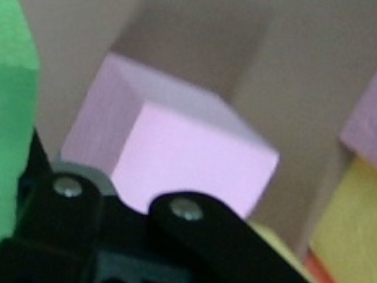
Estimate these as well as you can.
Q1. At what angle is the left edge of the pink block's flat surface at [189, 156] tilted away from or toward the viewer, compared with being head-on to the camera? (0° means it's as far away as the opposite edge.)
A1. Toward by 18 degrees

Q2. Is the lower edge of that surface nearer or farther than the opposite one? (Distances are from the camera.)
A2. Farther

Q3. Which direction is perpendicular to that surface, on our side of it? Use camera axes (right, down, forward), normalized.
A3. x=0.28, y=0.42, z=-0.86

